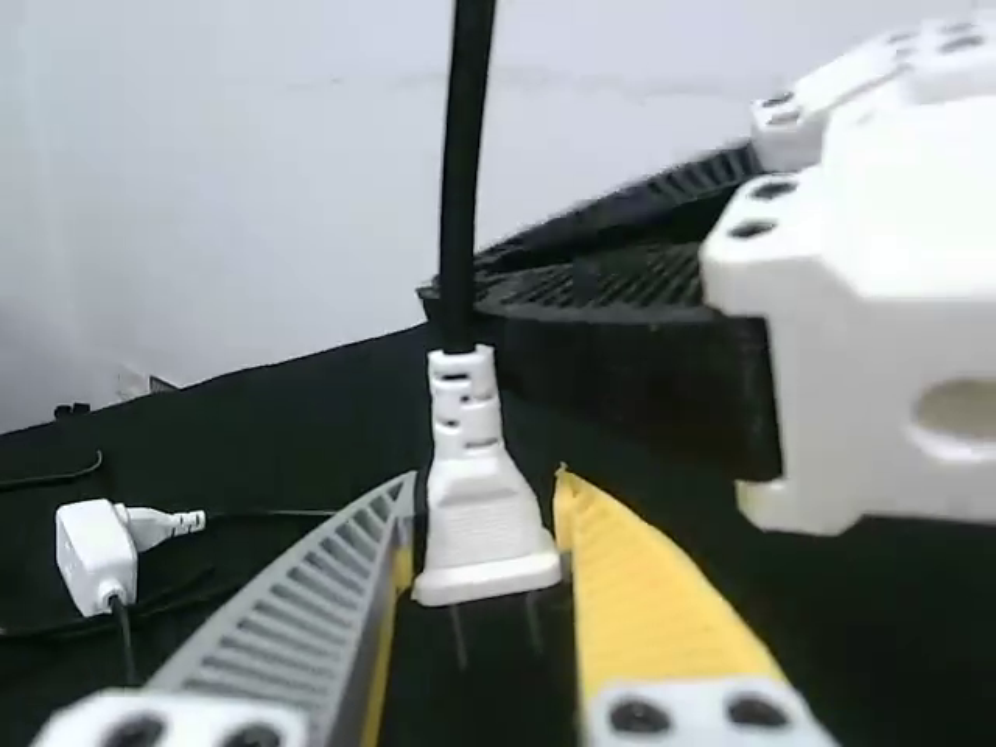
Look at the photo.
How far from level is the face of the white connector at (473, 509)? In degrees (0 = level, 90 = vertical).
73 degrees
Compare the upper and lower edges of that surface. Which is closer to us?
the upper edge
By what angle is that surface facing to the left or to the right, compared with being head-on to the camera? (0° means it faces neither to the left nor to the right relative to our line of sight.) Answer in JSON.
{"direction": "right", "degrees": 5}
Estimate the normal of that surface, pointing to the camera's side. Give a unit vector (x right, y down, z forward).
[0.12, 0.09, -0.99]
